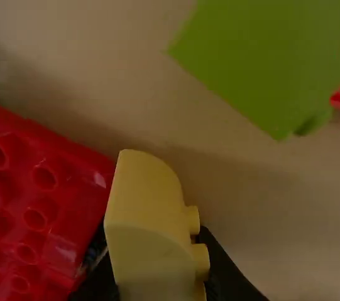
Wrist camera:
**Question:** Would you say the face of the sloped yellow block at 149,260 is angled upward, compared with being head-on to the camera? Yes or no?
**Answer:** no

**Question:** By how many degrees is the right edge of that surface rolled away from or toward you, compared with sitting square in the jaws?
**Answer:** 1° away

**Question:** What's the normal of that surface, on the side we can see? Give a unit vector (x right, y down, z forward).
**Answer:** x=0.04, y=0.37, z=-0.93

